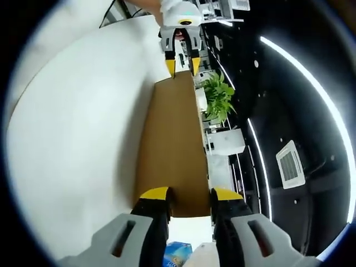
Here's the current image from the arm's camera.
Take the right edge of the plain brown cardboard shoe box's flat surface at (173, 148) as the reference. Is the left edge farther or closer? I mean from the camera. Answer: Farther.
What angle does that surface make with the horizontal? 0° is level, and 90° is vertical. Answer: 87°.
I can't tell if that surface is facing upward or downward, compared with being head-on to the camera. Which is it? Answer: Upward.
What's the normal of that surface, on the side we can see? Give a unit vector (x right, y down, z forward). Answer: [-0.40, -0.53, -0.75]
